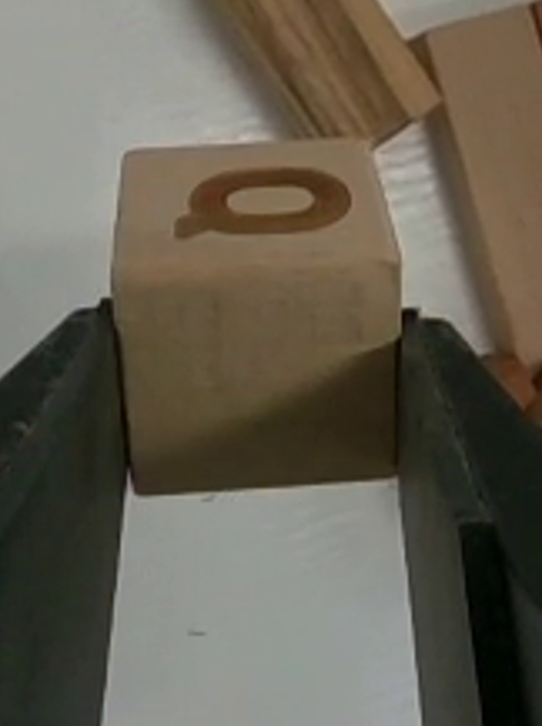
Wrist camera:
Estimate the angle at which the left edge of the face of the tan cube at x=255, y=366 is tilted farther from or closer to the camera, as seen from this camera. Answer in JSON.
{"direction": "closer", "degrees": 2}
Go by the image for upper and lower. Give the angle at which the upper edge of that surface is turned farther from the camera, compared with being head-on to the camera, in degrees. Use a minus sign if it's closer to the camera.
-34
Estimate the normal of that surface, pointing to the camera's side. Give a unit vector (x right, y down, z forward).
[0.03, 0.56, -0.83]
